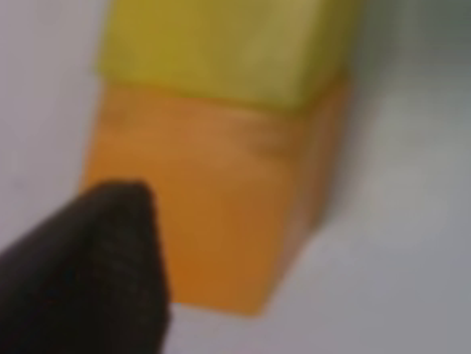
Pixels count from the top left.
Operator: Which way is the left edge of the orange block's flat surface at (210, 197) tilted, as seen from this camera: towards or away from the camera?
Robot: away
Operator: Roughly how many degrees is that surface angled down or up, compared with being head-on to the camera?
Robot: down by 15°
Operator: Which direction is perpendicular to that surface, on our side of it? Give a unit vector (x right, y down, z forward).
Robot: [-0.25, 0.24, -0.94]
